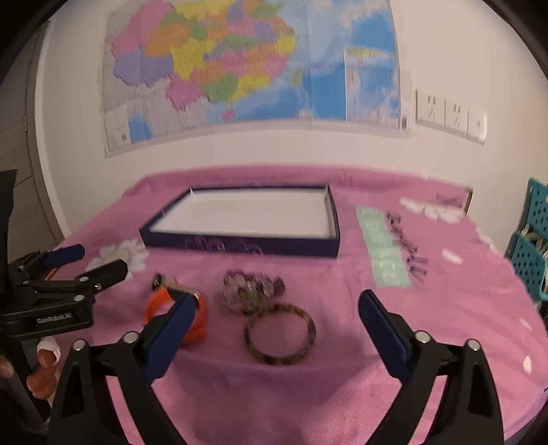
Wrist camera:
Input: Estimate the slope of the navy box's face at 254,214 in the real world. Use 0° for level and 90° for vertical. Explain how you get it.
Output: Normal (right, down, forward): (-0.05, -0.86, -0.51)
Up: (-0.05, -0.87, -0.49)
Result: 2°
